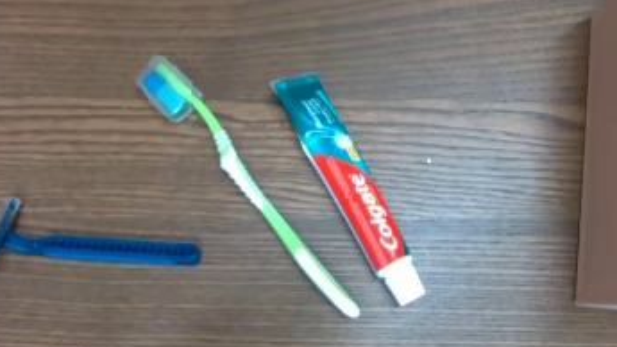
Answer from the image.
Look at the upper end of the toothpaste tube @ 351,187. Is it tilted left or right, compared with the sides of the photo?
Left
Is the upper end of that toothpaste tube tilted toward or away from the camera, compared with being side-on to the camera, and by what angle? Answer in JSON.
{"direction": "away", "degrees": 12}
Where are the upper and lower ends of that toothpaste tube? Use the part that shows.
290,73 and 413,300
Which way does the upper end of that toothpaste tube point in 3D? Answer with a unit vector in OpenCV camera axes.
x=-0.45, y=-0.85, z=0.26
